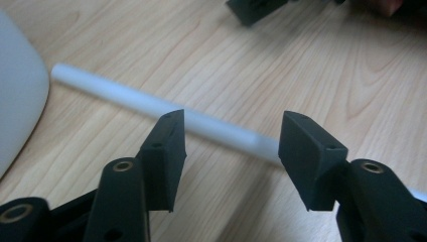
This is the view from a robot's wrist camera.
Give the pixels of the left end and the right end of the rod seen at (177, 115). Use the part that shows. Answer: (52, 69) and (283, 154)
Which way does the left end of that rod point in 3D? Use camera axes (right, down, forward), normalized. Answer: x=-0.93, y=-0.33, z=0.16
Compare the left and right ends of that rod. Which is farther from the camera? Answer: Left
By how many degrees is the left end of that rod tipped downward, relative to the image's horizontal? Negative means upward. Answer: -20
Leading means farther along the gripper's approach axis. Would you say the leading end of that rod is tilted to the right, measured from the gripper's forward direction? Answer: No
